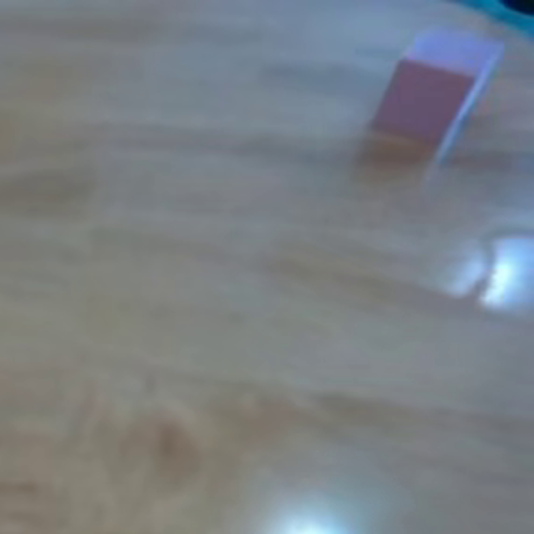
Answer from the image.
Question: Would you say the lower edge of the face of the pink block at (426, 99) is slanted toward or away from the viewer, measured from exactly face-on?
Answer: away from the viewer

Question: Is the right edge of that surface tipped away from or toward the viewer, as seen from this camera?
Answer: toward the viewer

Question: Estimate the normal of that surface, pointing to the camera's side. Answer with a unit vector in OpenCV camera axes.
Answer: [-0.42, 0.52, -0.74]

